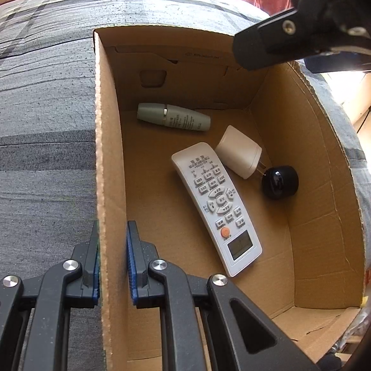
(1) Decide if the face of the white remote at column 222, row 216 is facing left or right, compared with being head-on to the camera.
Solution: Right.
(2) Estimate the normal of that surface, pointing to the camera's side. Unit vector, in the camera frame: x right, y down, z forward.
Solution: (0.33, -0.28, -0.90)
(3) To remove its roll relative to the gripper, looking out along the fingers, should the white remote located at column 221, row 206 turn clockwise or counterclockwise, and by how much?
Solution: Turn it 27° clockwise.
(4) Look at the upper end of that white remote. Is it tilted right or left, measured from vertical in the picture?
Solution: Left.
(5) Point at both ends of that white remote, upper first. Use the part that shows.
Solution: column 188, row 145 and column 246, row 270
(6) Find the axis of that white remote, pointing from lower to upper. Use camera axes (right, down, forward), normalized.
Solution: (-0.46, -0.88, 0.10)
